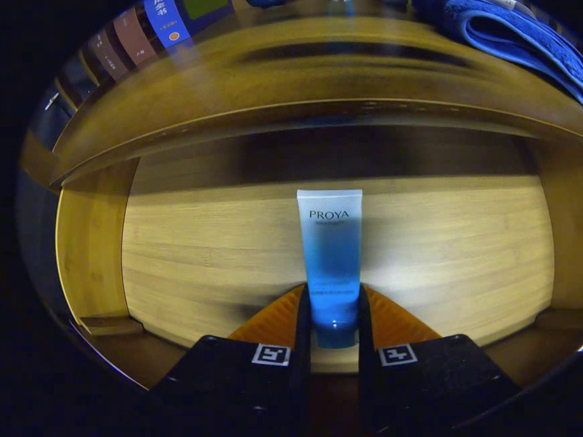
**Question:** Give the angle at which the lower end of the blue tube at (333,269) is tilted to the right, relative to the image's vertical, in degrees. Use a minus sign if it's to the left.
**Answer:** 2

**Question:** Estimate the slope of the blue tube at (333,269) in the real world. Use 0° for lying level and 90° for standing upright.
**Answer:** 20 degrees

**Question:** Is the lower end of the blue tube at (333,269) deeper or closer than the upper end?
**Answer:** Deeper

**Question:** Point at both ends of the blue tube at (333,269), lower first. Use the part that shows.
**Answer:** (336,348) and (331,189)

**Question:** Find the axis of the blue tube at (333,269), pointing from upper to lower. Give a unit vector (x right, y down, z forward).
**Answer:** [0.05, 0.98, 0.18]

